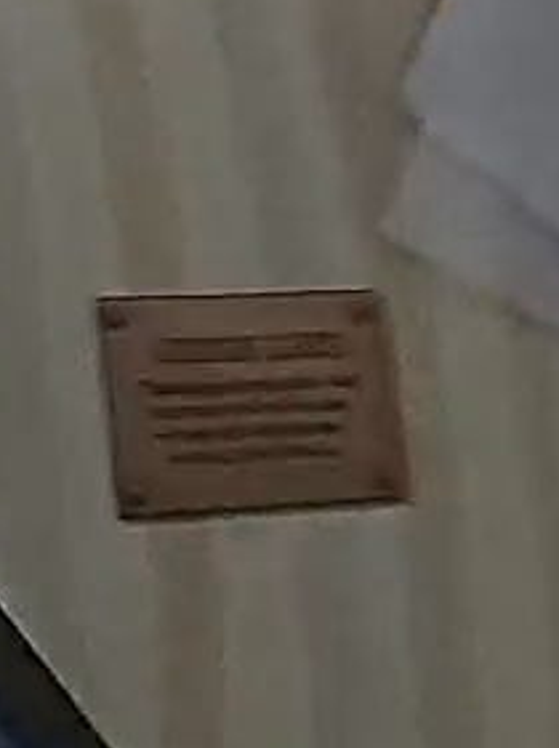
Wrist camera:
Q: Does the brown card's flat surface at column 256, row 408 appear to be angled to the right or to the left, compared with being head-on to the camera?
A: Right.
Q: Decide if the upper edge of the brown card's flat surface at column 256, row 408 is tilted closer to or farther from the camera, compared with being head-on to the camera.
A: Farther.
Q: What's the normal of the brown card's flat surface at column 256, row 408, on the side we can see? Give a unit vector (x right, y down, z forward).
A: x=0.43, y=-0.31, z=-0.85
